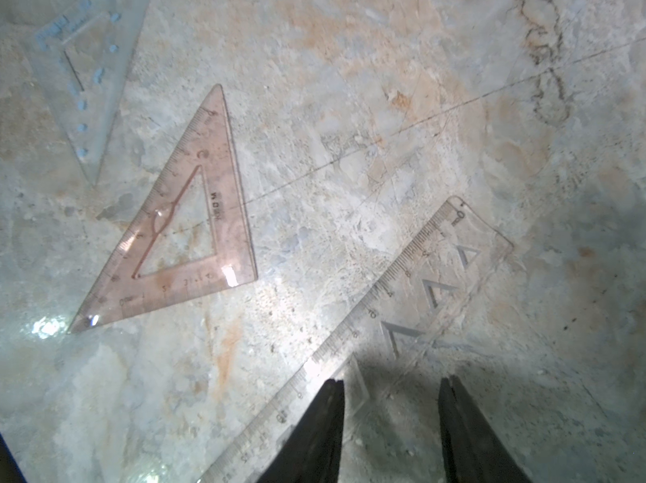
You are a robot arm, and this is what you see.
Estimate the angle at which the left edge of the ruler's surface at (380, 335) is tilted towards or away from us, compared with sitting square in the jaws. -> Away by 3°.
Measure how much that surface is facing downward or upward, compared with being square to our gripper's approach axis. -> Up by 31°.
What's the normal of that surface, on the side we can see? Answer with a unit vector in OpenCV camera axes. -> [-0.28, -0.07, -0.96]
